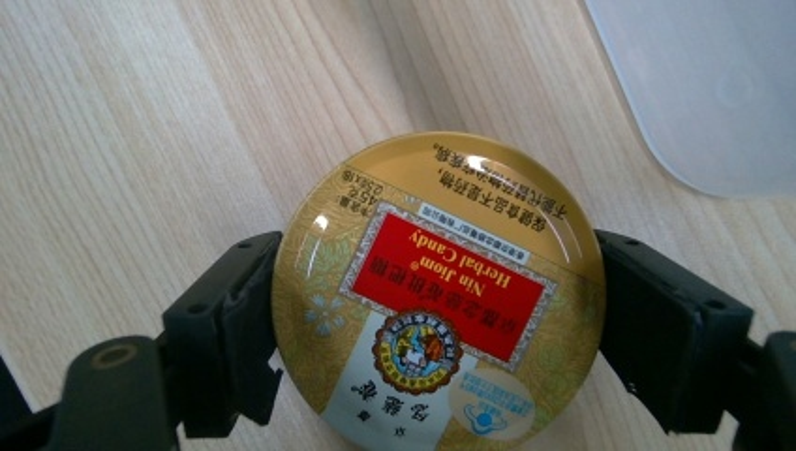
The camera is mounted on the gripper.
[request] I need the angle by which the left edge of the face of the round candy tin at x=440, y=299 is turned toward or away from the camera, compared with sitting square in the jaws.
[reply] 0°
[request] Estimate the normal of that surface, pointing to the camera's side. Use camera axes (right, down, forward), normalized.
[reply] [0.00, 0.06, -1.00]
